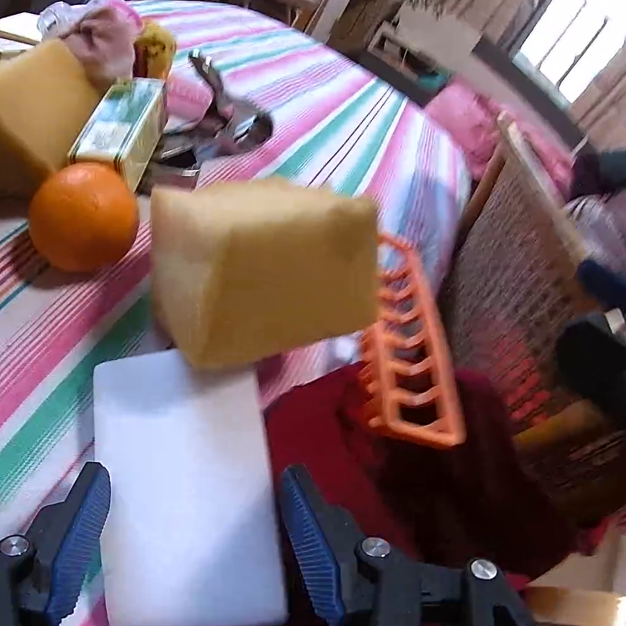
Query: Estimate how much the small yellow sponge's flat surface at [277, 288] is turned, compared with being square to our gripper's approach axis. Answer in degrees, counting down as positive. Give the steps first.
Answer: Normal (right, down, forward): x=0.55, y=0.33, z=-0.77
Fingers: x=-0.30, y=-0.13, z=0.94
Result: 12
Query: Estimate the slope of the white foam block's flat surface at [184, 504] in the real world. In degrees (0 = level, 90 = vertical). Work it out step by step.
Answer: Normal (right, down, forward): x=0.20, y=-0.54, z=-0.82
Up: x=0.49, y=-0.51, z=-0.70
Result: 18°.
